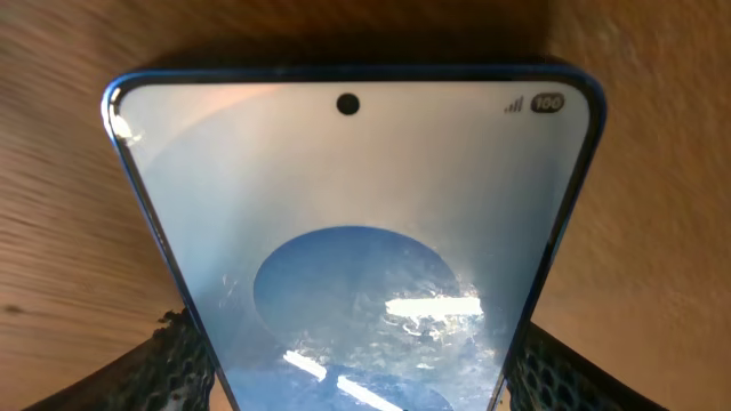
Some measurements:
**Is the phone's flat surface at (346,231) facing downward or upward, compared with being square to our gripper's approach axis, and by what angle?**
Down by 5°

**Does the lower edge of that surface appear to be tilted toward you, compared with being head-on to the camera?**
Nope

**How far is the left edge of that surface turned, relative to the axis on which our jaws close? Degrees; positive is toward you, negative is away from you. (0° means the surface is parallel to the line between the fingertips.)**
-1

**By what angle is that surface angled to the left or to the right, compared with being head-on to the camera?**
Left by 5°

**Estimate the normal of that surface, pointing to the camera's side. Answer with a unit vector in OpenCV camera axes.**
[-0.03, 0.52, -0.85]

